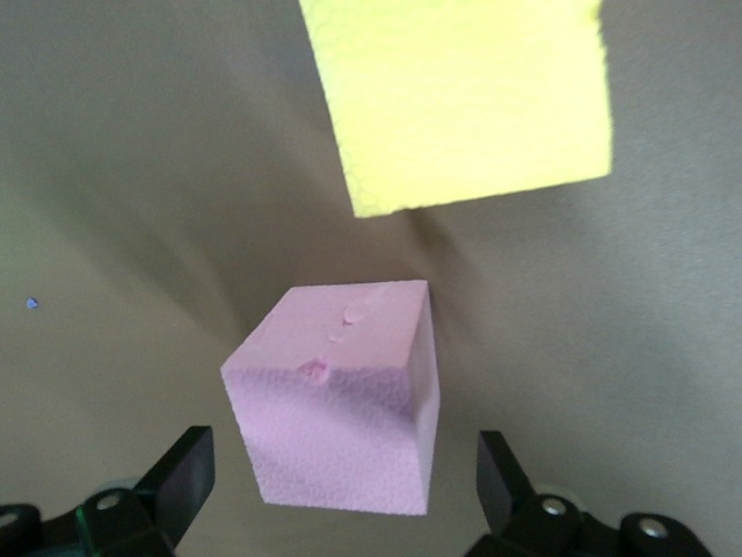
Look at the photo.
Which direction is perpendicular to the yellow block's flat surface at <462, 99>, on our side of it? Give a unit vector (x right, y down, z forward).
(-0.20, 0.39, -0.90)
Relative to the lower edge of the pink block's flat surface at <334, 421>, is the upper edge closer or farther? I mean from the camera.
closer
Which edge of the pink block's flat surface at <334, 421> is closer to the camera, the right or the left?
the right edge
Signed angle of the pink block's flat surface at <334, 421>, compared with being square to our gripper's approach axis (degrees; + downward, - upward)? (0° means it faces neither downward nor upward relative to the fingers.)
17
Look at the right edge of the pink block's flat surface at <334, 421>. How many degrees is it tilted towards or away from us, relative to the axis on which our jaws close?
11 degrees towards us
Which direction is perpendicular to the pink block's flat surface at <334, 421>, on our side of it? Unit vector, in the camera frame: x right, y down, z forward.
(-0.20, 0.37, -0.91)
